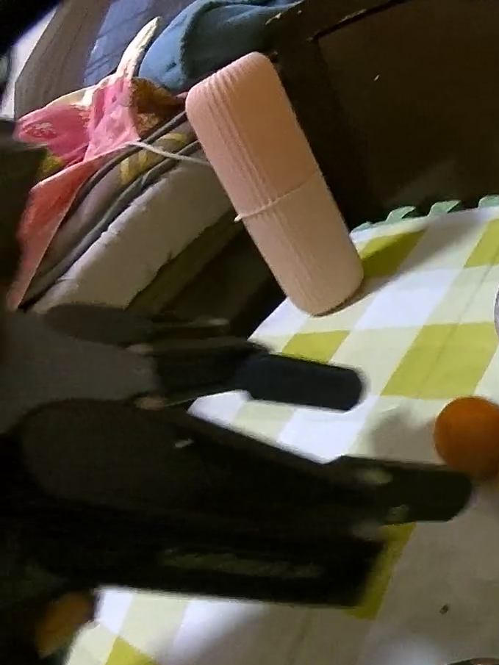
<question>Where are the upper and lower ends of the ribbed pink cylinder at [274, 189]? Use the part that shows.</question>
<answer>[214, 73] and [341, 307]</answer>
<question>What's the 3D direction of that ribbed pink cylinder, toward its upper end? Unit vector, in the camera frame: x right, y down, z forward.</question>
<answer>[-0.58, -0.72, -0.39]</answer>
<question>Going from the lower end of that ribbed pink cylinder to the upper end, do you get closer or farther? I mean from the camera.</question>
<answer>Closer.</answer>
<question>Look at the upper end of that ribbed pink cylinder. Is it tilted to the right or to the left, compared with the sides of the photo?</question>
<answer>To the left.</answer>
